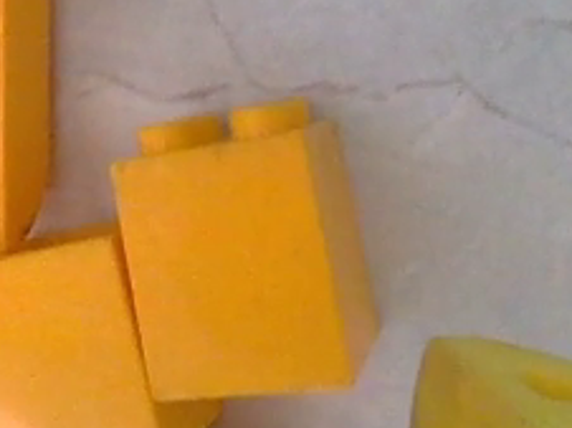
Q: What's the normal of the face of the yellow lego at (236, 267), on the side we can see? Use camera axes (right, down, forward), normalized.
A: x=-0.20, y=0.15, z=-0.97
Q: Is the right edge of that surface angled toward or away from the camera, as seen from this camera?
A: toward
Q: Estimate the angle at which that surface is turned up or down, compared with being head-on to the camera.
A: 12 deg down
